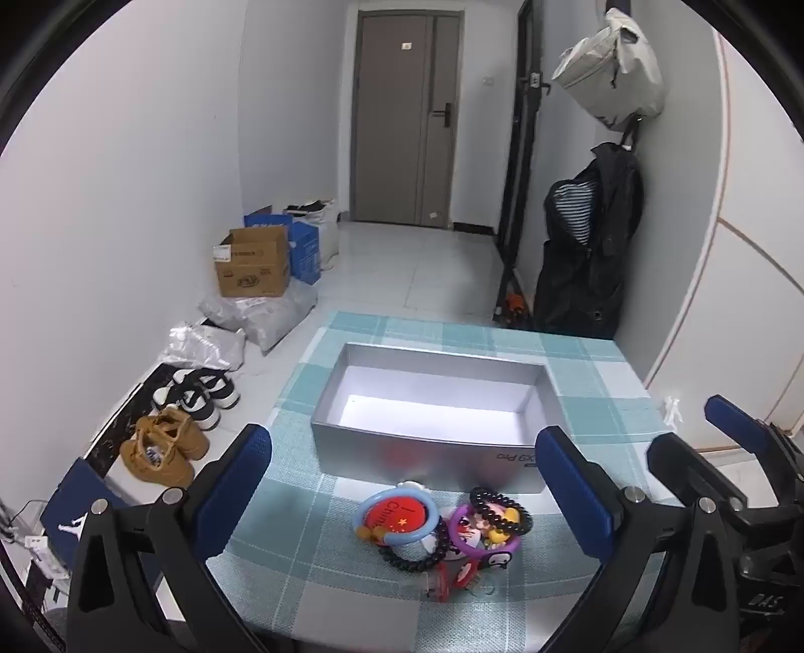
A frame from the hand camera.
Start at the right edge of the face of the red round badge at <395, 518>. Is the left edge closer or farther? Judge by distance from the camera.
farther
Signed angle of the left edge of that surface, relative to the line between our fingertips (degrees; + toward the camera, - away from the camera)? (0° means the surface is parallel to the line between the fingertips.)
-18
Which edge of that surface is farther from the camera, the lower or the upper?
upper
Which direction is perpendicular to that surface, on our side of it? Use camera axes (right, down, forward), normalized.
x=-0.30, y=-0.91, z=-0.29
